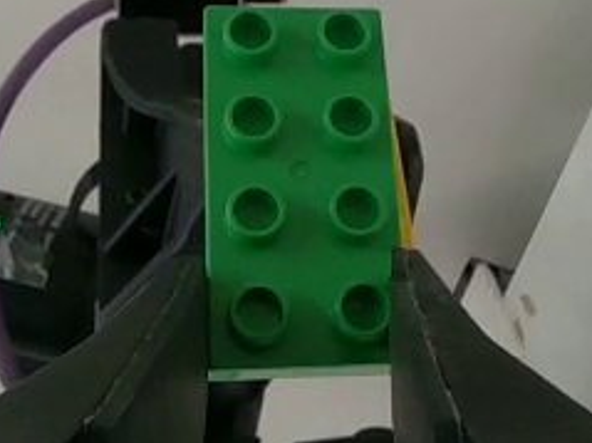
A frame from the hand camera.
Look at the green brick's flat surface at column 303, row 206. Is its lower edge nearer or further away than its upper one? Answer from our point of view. nearer
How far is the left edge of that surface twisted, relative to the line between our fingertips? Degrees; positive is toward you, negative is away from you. 2
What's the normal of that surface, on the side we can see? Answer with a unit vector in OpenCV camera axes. x=-0.02, y=-0.38, z=-0.92
